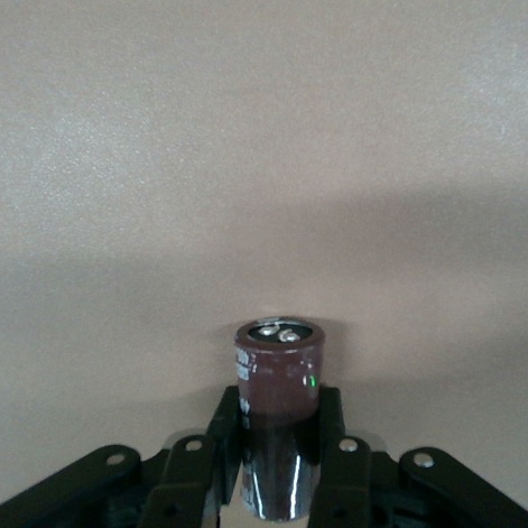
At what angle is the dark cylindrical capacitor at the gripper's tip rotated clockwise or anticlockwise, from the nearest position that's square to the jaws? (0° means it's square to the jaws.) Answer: 3° clockwise
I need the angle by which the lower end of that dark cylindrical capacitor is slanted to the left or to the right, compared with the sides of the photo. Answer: 1° to the left
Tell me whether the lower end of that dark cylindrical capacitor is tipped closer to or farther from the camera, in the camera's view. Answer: Farther from the camera
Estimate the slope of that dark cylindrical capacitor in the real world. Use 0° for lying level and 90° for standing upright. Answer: 1°
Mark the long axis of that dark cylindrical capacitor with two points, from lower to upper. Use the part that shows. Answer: column 278, row 520 and column 281, row 317
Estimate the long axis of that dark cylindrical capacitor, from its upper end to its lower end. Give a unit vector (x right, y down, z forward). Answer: [-0.01, 0.99, 0.15]
